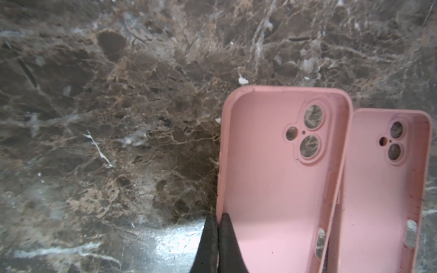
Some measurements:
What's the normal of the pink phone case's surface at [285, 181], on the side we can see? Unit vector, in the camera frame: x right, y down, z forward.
x=0.16, y=0.09, z=-0.98
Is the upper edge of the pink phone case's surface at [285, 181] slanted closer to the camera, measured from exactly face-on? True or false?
true
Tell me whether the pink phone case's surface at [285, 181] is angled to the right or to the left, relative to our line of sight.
right
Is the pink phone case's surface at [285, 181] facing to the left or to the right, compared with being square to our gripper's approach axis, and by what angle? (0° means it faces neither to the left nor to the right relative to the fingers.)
9 degrees right
